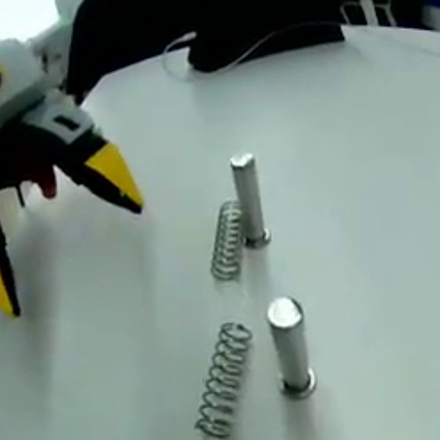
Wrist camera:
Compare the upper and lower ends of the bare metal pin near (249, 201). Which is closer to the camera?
the upper end
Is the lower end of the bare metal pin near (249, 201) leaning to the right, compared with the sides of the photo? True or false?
true
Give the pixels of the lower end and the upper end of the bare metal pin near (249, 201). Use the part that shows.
(258, 247) and (241, 154)
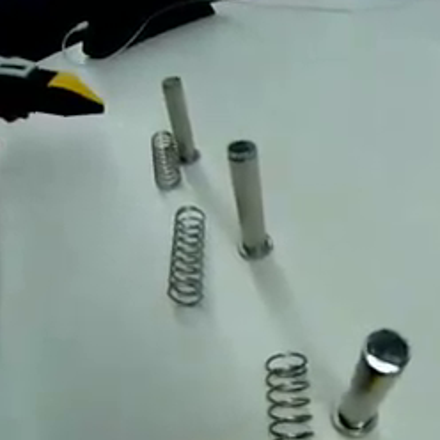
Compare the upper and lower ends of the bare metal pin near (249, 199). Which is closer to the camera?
the upper end
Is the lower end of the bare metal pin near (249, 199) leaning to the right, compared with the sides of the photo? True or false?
true
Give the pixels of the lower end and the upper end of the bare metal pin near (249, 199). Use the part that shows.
(257, 258) and (240, 140)
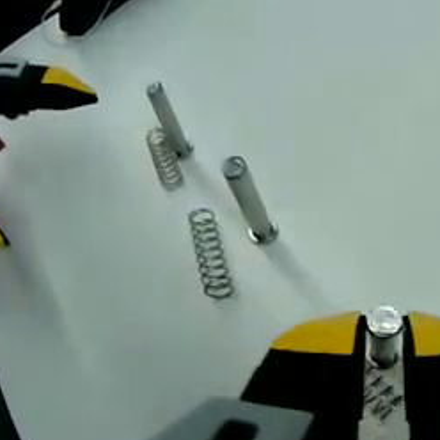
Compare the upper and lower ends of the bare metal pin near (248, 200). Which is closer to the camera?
the upper end
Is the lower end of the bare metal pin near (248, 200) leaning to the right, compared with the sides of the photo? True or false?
true
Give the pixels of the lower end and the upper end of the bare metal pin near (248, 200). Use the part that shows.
(267, 242) and (231, 157)
